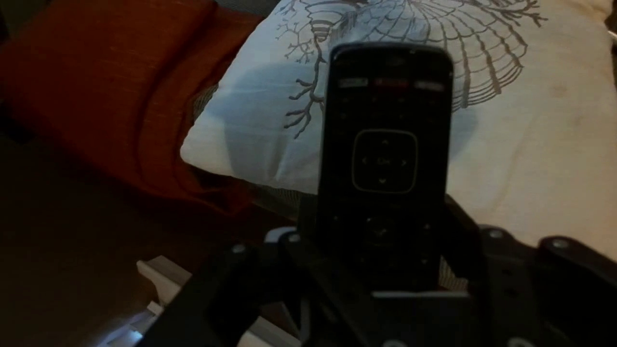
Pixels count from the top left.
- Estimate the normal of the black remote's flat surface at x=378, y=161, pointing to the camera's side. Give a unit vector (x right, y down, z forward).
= (-0.03, 0.02, -1.00)
